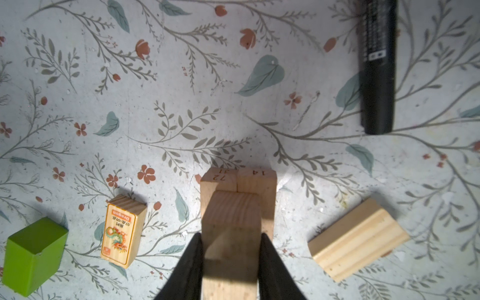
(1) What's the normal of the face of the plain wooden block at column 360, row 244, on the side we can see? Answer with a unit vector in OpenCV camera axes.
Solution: (-0.10, 0.26, -0.96)
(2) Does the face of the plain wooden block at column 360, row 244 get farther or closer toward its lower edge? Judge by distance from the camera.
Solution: Farther
